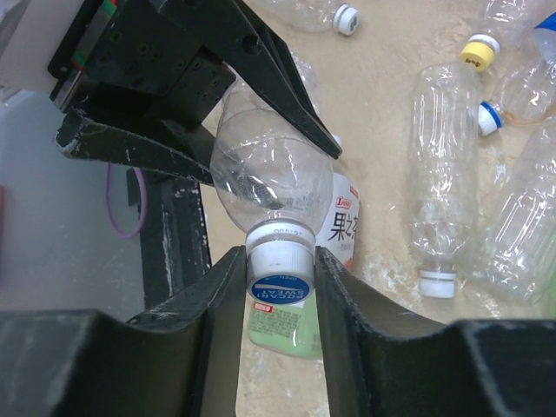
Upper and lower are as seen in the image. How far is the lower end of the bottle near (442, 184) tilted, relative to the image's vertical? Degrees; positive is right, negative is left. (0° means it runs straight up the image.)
-4

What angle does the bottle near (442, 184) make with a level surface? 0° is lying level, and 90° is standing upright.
14 degrees

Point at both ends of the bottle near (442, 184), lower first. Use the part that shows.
(434, 297) and (449, 63)

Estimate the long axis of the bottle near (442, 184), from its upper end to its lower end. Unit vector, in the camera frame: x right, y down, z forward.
(-0.06, 1.00, 0.01)

